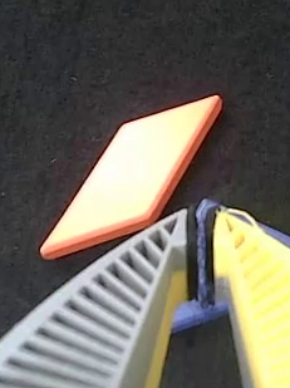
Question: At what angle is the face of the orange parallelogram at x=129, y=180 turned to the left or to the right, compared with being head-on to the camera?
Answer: 19 degrees to the left.

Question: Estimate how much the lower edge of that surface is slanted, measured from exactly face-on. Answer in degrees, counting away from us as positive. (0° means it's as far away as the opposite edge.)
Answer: -24

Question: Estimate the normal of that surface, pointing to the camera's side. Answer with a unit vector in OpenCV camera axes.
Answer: [-0.28, -0.37, -0.89]

